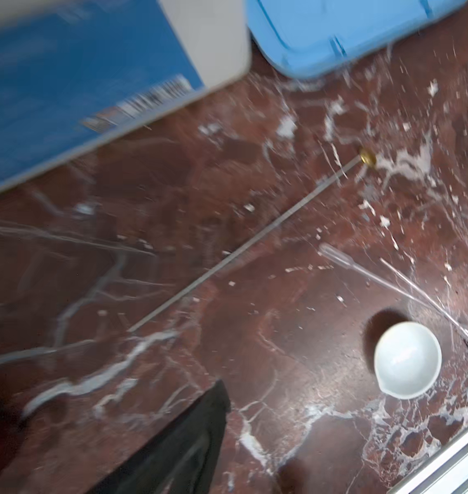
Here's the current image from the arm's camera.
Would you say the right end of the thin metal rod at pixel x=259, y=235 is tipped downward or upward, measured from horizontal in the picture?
Upward.
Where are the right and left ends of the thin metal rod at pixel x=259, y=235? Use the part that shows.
x=361, y=157 and x=130, y=333
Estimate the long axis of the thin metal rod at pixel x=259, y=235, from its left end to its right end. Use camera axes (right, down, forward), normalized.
[0.78, -0.61, -0.14]
